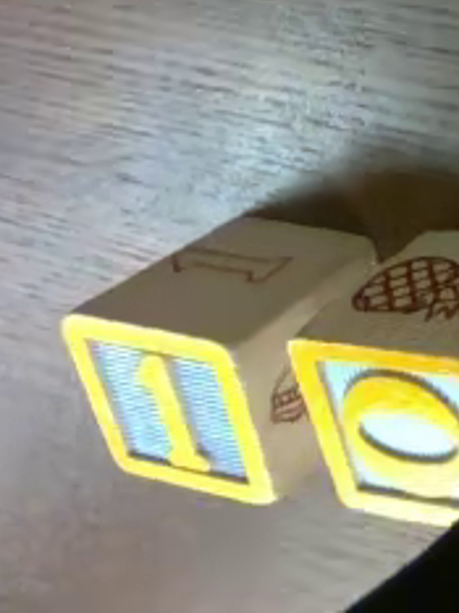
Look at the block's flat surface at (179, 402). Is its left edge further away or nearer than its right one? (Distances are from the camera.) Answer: Further away.
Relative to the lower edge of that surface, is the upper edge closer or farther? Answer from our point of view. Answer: Closer.
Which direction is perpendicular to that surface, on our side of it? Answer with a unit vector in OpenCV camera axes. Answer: x=-0.69, y=0.46, z=-0.56
